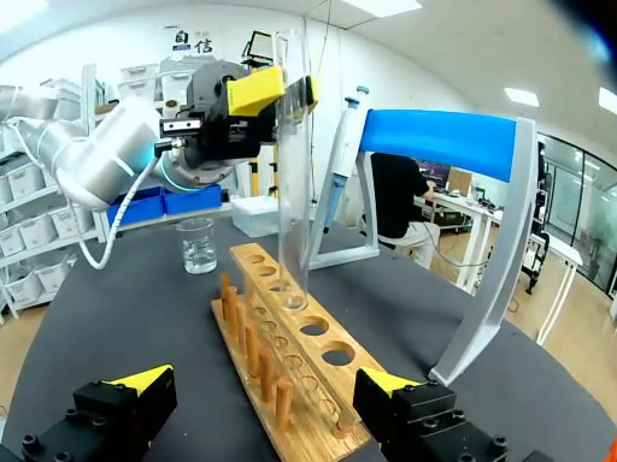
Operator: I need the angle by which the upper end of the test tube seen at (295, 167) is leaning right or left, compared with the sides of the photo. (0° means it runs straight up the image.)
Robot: 0 degrees.
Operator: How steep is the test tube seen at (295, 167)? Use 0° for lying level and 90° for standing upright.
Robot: 89 degrees.
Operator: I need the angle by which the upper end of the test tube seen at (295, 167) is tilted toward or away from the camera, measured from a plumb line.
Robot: 1 degree away.
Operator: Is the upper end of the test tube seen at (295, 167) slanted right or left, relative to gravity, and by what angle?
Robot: 1 degree right.
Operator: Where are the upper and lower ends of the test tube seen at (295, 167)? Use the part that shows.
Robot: (293, 30) and (291, 309)
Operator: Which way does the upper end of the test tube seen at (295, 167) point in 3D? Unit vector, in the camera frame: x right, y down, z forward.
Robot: (0.05, -0.95, -0.31)
